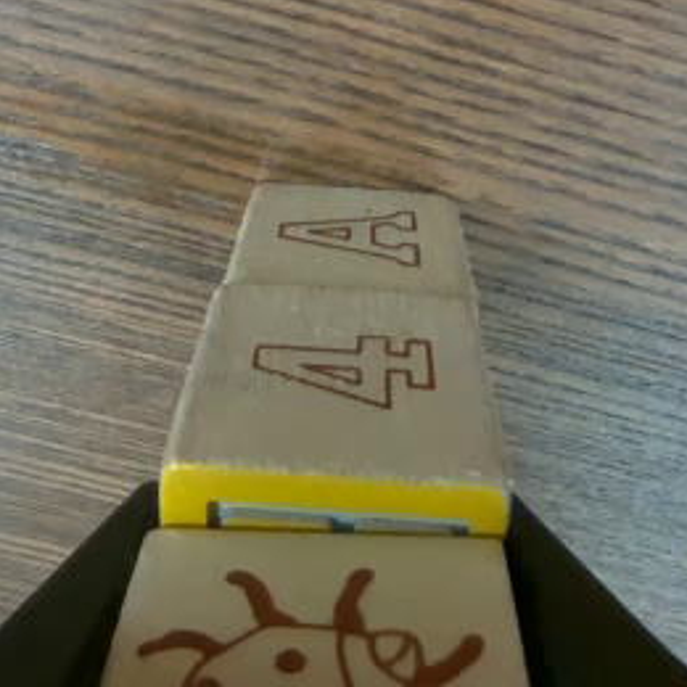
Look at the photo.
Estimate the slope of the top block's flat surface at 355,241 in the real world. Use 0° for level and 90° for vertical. 90 degrees
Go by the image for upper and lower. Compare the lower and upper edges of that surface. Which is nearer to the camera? lower
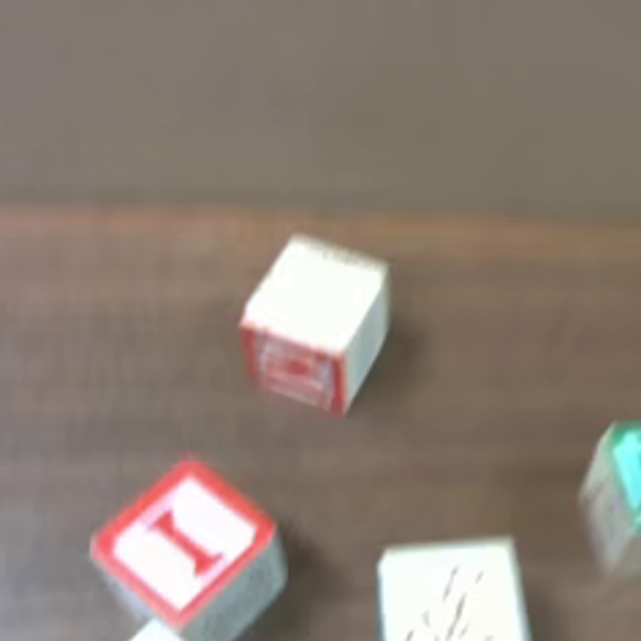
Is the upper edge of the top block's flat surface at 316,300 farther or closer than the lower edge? farther
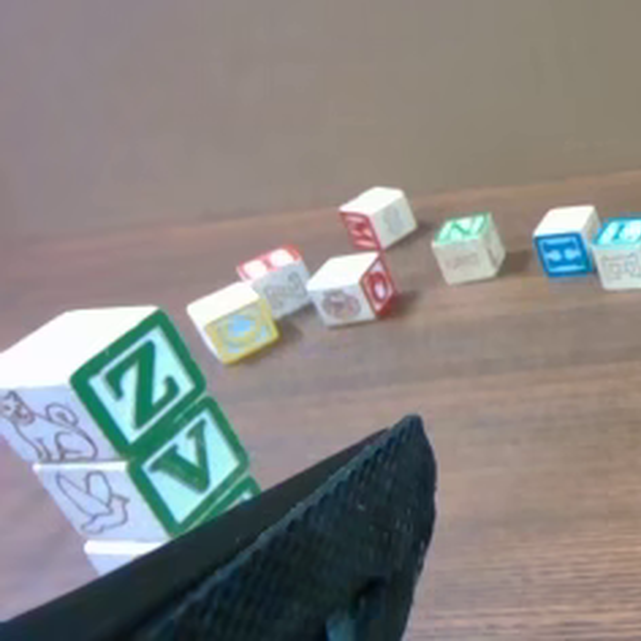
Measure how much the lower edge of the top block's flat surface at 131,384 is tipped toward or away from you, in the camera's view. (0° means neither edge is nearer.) away by 5 degrees
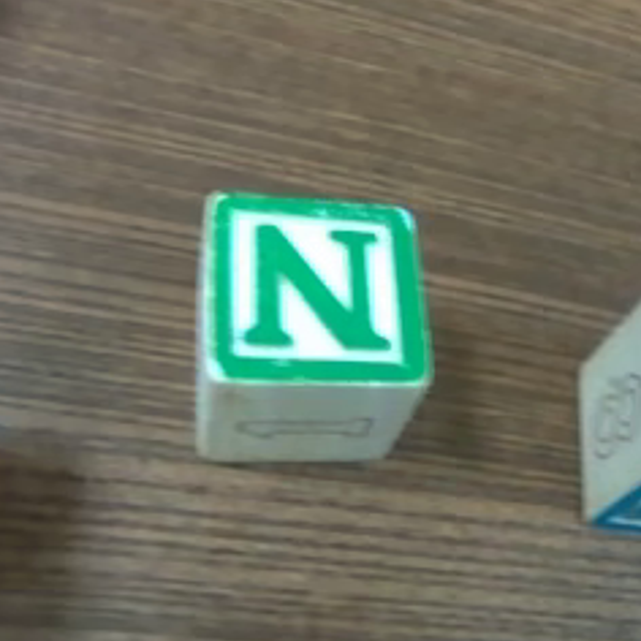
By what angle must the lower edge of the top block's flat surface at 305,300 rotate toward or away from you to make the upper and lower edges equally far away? turn it away from me by 30 degrees
